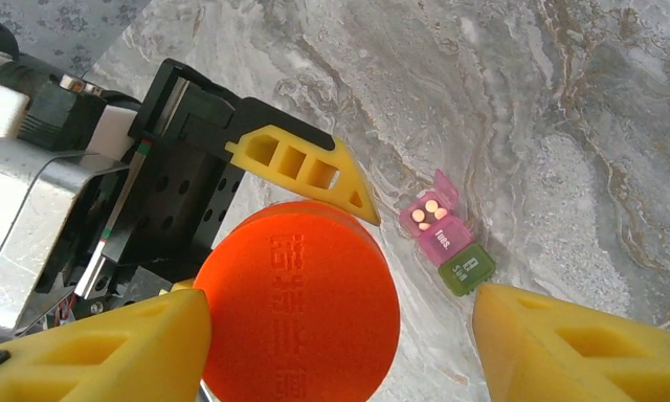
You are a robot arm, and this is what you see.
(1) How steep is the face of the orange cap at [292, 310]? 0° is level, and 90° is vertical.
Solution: 27°
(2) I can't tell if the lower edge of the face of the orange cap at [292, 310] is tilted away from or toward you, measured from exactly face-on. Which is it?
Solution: Away from me
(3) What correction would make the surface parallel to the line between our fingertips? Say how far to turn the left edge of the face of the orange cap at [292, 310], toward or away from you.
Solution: Turn it away from me by 1°
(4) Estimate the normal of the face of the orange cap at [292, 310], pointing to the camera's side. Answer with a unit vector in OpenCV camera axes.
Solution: x=0.01, y=0.07, z=-1.00
